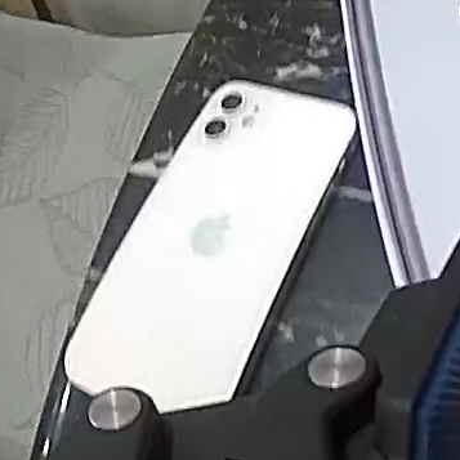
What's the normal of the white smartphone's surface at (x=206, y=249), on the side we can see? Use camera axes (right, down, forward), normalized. (-0.34, -0.53, -0.78)
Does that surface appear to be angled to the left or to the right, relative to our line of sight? Left.
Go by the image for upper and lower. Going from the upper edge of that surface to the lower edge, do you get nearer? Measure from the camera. Yes.
